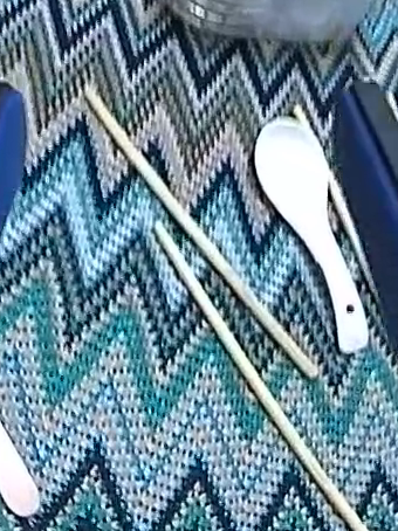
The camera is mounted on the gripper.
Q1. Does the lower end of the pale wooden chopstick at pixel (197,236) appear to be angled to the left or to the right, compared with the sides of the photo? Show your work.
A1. Ends: lower (316,378); upper (84,88)
Result: Right

